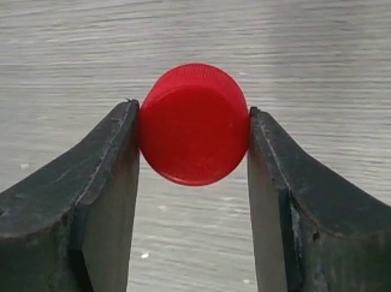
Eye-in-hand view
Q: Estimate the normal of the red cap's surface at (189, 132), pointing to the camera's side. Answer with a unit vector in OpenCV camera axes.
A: [-0.04, 0.38, -0.92]
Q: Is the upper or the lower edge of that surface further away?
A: Lower
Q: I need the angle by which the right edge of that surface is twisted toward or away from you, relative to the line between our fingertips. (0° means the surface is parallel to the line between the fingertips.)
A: 1 deg toward
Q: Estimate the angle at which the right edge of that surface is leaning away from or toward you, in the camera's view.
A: 3 deg toward
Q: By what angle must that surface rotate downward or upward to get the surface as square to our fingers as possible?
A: Turn it 37 deg down
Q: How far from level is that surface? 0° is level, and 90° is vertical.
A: 25 deg
